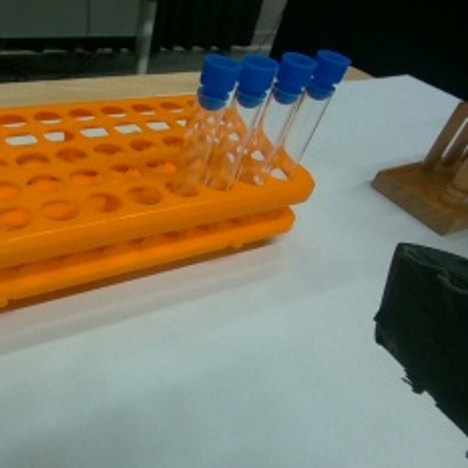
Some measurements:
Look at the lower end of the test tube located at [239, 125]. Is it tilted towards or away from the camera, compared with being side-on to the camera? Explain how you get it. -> Ends: lower [215, 189]; upper [264, 55]
Axis, upper to lower (right, down, forward): [-0.31, 0.71, 0.63]
Result: Away from the camera
